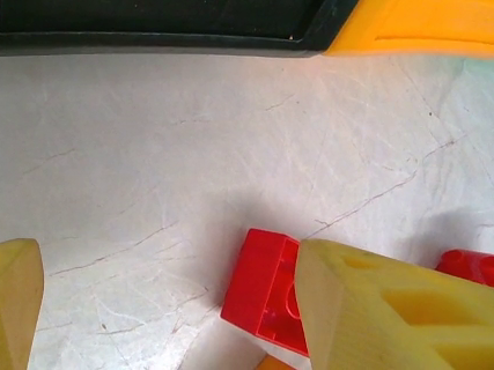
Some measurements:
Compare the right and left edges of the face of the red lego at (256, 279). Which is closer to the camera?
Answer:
Right.
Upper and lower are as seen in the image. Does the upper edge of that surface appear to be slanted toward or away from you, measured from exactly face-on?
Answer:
Away.
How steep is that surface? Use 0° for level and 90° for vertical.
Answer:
88 deg.
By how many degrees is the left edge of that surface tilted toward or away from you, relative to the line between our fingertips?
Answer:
51 deg away.
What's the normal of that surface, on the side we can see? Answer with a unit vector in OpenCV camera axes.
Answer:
[-0.70, -0.41, -0.58]
